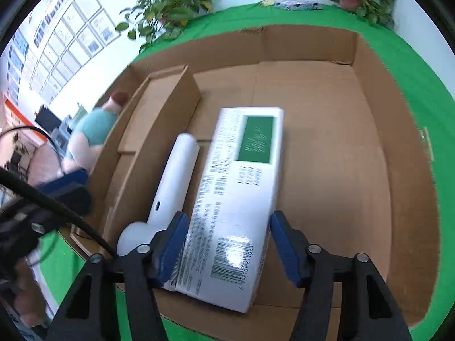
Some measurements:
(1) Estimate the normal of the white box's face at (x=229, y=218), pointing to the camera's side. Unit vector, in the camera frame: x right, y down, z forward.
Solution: x=-0.26, y=-0.39, z=-0.88
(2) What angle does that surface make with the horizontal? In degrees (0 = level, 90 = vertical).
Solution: 4 degrees.
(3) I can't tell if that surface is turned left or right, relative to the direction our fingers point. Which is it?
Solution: Left.
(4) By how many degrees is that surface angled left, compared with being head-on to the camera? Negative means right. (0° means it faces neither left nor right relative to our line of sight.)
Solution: 15
